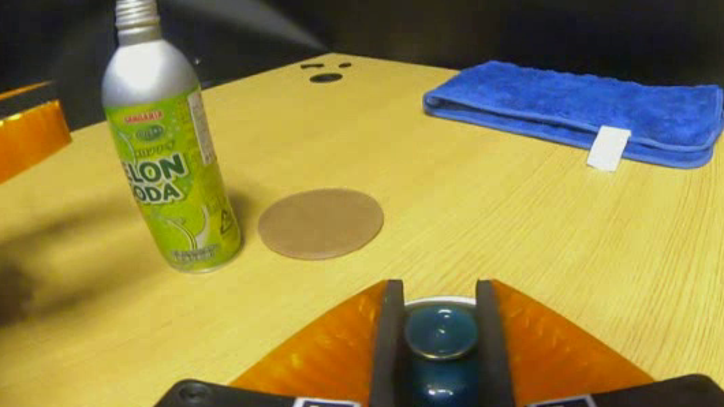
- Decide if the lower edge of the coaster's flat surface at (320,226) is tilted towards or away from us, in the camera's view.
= towards us
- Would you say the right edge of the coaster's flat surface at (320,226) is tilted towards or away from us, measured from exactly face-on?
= towards us
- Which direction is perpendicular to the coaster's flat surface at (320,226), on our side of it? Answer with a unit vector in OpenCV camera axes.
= (-0.13, -0.80, -0.58)
